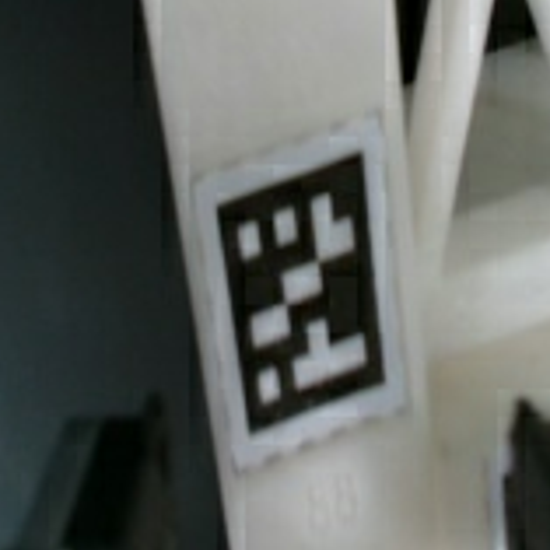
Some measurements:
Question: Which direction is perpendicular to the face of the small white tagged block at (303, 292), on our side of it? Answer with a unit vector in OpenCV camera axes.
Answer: (0.02, 0.39, -0.92)

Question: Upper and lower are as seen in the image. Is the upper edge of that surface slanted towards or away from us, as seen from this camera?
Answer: towards us

